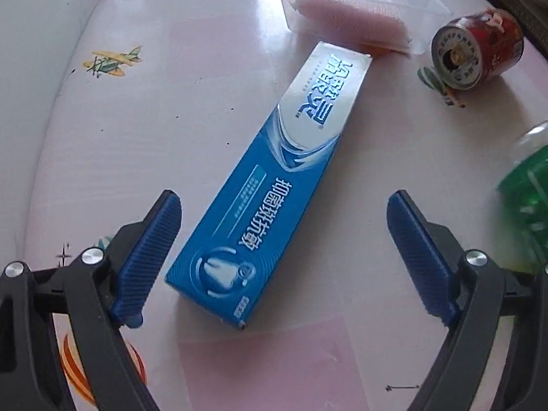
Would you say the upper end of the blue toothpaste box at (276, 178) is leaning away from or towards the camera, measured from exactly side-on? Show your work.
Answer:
Ends: upper (347, 44); lower (202, 308)
Axis, lower to upper (right, down, forward): x=0.44, y=-0.84, z=0.32
Result: away
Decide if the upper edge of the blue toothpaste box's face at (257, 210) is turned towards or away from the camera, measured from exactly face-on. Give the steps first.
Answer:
Normal (right, down, forward): x=0.00, y=-0.36, z=-0.93
Result: away
